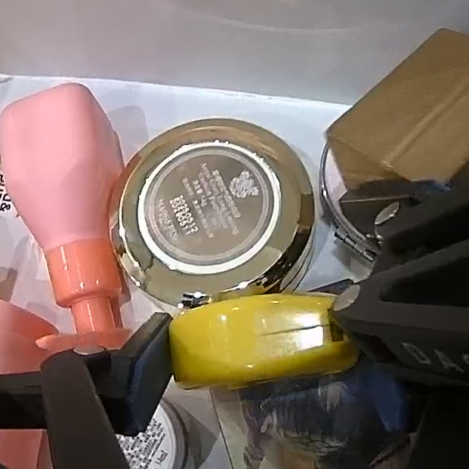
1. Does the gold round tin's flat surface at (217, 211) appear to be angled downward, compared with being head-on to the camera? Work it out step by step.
Normal (right, down, forward): x=-0.11, y=-0.36, z=-0.93
Result: No.
